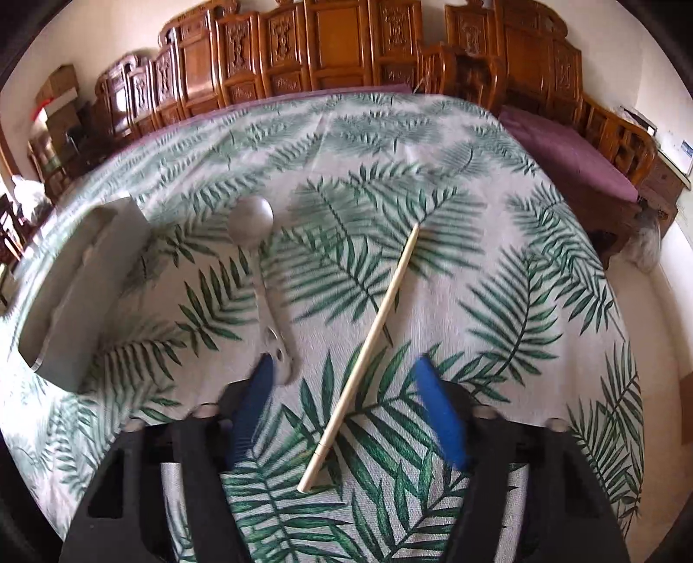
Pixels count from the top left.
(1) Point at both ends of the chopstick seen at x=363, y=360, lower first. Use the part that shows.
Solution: x=300, y=492 and x=417, y=223
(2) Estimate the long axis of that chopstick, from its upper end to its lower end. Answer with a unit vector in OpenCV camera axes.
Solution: x=-0.40, y=0.75, z=-0.53
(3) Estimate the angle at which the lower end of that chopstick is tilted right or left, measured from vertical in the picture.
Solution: Left by 23 deg.
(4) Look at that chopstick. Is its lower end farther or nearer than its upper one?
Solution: Nearer.
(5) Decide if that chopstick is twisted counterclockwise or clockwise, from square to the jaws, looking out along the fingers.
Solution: Clockwise.
